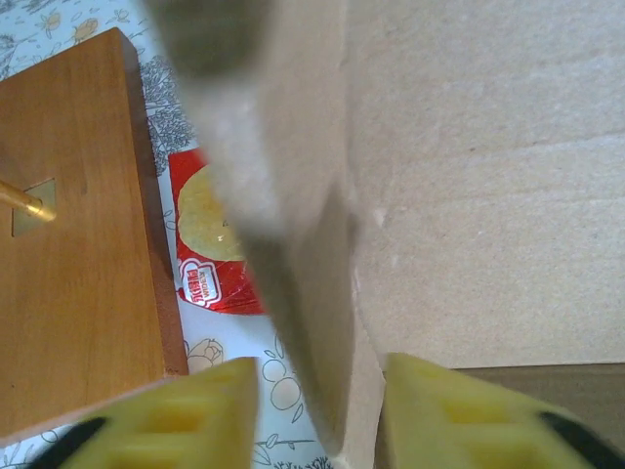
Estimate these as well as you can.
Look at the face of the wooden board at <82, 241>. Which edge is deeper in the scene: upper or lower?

the upper edge

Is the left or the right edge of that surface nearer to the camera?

the right edge

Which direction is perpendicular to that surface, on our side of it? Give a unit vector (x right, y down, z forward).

[-0.24, -0.35, -0.91]

